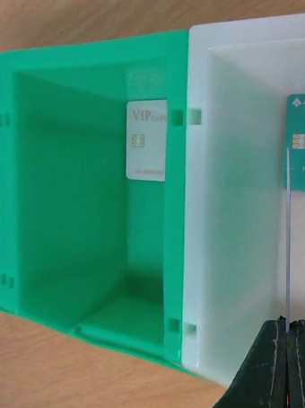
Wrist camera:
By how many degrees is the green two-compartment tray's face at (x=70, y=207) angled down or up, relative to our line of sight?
down by 7 deg

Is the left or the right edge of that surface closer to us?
the left edge

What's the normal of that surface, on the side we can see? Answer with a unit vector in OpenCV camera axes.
(0.71, 0.09, -0.69)

